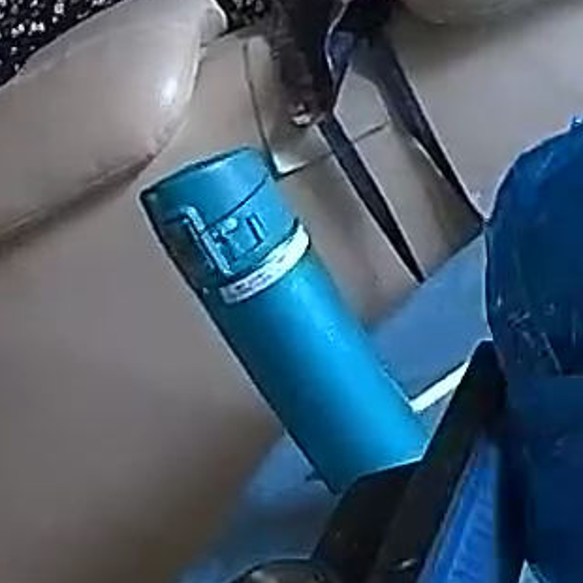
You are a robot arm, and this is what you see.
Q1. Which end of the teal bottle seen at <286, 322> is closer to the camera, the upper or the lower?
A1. The upper end

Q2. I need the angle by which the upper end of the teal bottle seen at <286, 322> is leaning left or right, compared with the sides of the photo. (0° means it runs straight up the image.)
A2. Left by 32 degrees

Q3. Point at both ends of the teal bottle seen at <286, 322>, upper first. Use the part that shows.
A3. <191, 160> and <388, 479>

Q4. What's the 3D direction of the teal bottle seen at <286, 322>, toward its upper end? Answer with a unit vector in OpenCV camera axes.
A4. [-0.49, -0.81, -0.33]

